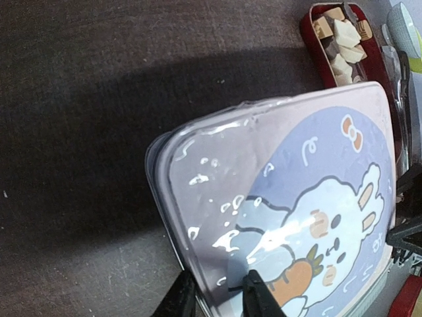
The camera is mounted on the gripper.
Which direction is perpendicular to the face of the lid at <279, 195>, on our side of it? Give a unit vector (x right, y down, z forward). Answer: (0.35, 0.04, -0.94)
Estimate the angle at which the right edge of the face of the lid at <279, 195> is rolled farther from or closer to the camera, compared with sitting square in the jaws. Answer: farther from the camera by 22 degrees
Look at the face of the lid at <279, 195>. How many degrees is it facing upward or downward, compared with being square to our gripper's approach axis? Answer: upward by 20 degrees
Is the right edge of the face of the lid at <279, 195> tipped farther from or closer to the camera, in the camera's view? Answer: farther from the camera
